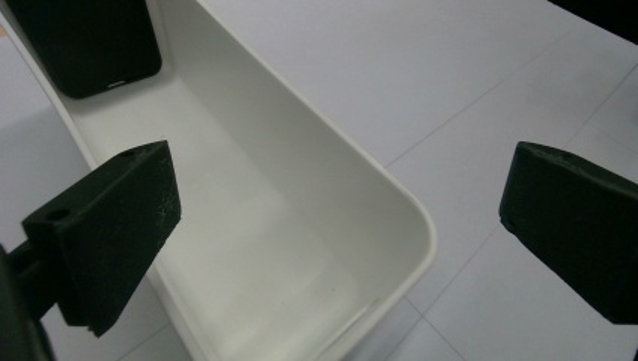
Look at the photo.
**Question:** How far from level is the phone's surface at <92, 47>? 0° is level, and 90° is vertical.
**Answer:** 86 deg

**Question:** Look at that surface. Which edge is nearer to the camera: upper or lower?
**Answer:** upper

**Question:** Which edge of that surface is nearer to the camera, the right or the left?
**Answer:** left

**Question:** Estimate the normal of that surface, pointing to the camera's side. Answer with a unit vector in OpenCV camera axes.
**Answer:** x=0.66, y=0.63, z=-0.40

